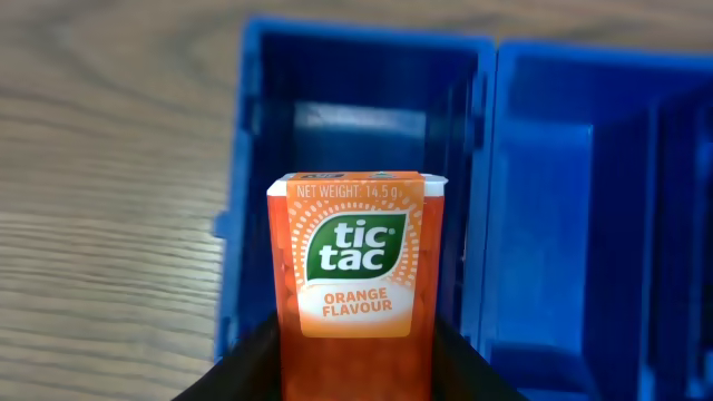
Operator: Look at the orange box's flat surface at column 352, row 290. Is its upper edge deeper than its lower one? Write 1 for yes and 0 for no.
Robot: 0
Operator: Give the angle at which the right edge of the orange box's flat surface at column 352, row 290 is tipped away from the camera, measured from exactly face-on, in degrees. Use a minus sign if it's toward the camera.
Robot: -1
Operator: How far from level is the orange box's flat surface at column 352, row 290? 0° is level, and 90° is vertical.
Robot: 11°.
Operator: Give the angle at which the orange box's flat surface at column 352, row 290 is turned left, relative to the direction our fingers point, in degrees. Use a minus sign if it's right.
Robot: -2
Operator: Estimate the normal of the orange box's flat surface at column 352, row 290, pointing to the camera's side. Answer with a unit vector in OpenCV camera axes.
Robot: x=-0.01, y=0.12, z=-0.99
